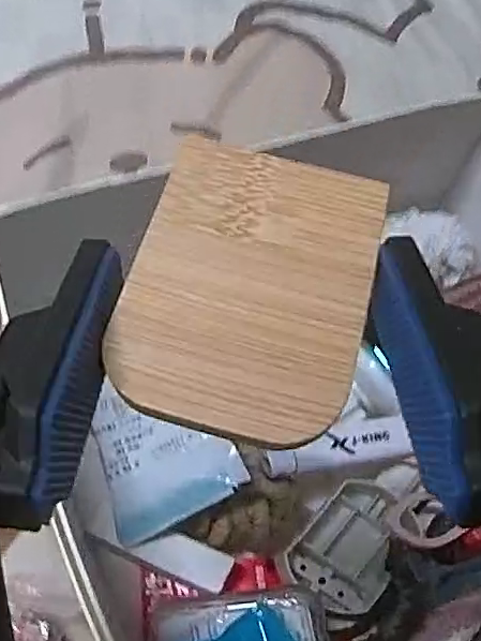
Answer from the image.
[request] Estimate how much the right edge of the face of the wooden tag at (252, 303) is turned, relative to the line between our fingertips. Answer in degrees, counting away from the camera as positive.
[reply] 1
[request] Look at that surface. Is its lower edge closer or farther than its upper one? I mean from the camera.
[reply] Closer.
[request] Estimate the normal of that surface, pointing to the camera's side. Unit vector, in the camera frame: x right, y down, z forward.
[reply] (0.02, -0.32, -0.95)
